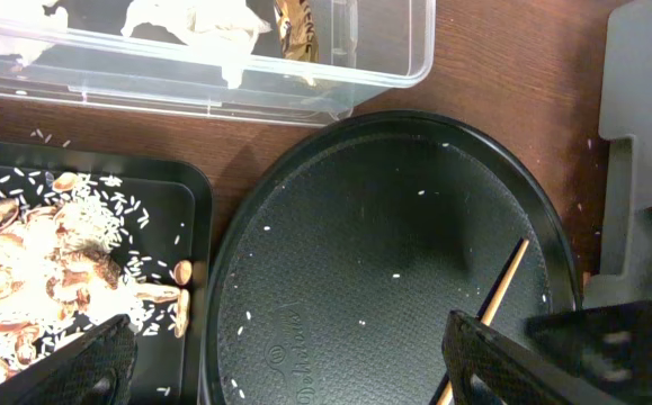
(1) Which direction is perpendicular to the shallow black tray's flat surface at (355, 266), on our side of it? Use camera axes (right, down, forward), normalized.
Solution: x=0.37, y=-0.06, z=-0.93
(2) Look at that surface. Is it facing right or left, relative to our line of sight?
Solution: Right.
